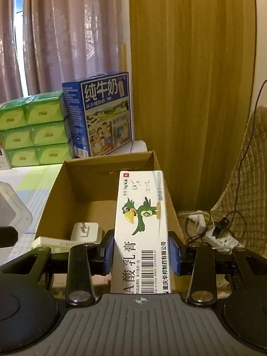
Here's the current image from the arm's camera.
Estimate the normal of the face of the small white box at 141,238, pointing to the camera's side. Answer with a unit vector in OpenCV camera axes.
x=-0.03, y=-0.68, z=-0.73
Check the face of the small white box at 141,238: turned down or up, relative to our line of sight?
Up.
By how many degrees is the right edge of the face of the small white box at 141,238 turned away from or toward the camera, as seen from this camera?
0 degrees.
